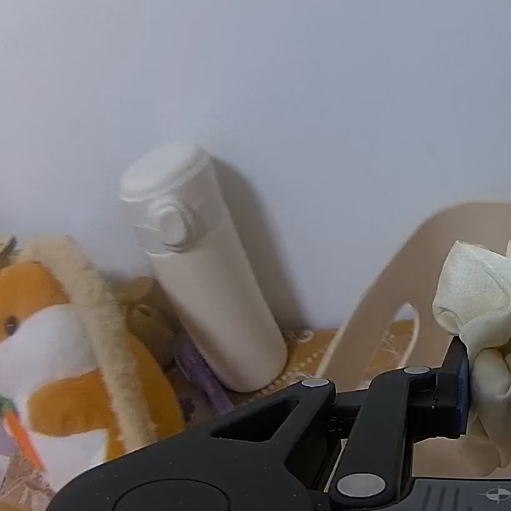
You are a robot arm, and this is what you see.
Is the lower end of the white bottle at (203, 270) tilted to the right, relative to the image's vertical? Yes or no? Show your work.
Ends: lower (262, 387); upper (157, 148)
Result: yes
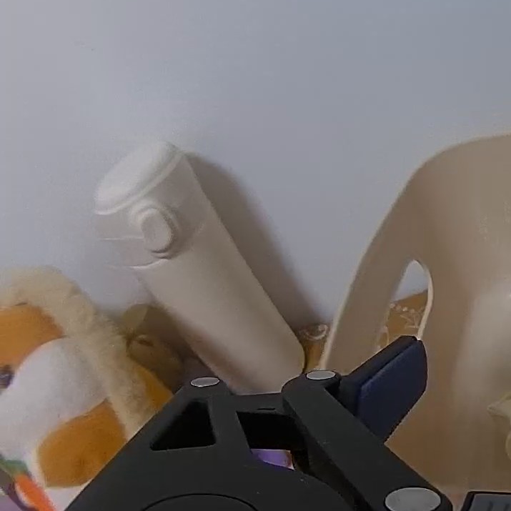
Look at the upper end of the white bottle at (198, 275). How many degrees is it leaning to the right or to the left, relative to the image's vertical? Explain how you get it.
Ends: upper (126, 156); lower (284, 385)
Result: 35 degrees to the left
